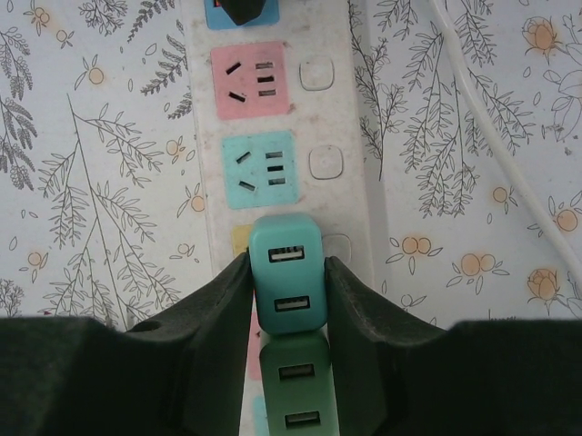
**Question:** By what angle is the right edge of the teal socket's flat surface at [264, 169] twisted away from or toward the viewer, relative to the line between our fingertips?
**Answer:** 1 deg away

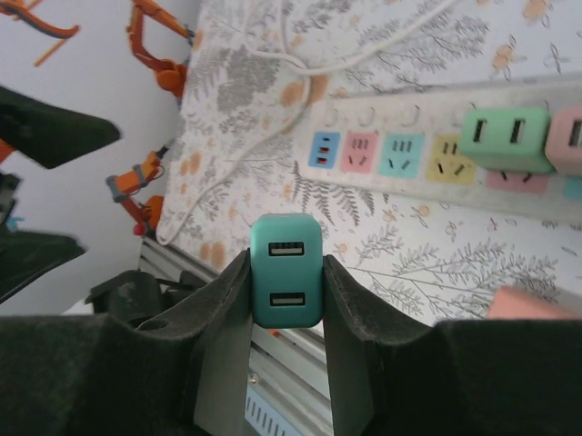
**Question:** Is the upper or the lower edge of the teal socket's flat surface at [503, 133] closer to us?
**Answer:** lower

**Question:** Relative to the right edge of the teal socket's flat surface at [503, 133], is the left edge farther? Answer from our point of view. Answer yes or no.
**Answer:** yes

